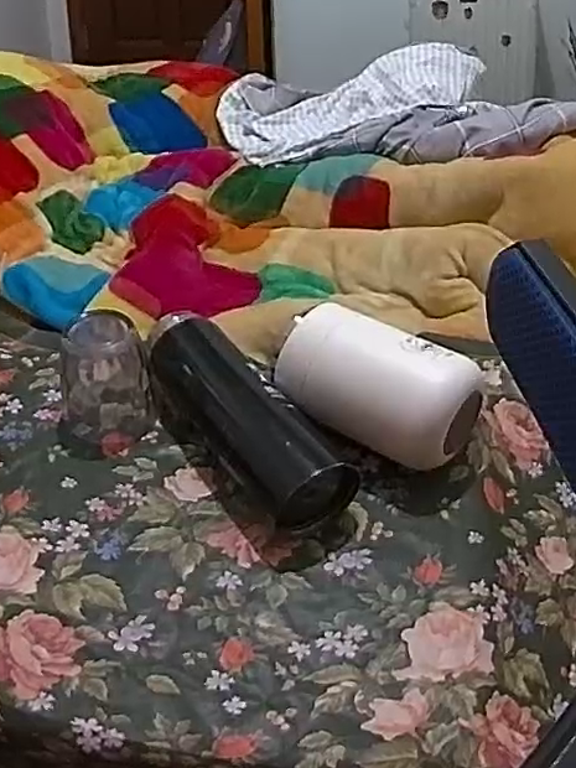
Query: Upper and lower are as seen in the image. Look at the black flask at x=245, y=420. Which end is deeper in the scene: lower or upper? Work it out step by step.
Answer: Ends: upper x=163, y=318; lower x=330, y=519
Axis, lower to upper (right, down, forward): x=-0.52, y=-0.56, z=0.64
Result: the upper end
